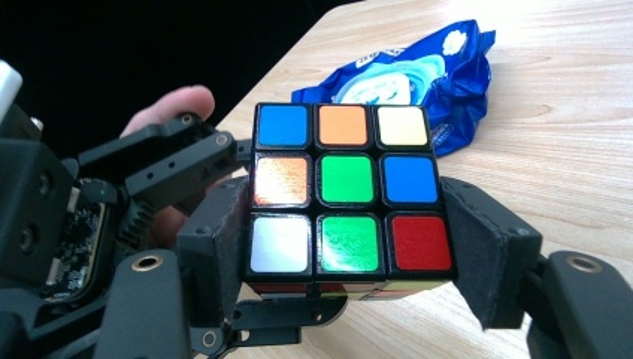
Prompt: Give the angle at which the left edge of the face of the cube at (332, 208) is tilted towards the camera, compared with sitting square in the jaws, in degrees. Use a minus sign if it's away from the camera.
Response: 3

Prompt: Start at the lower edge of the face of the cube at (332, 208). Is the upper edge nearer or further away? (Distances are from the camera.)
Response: further away

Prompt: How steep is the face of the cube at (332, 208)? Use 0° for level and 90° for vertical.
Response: 35°

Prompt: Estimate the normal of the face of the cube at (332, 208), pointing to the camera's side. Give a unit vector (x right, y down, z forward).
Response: [0.06, -0.43, -0.90]

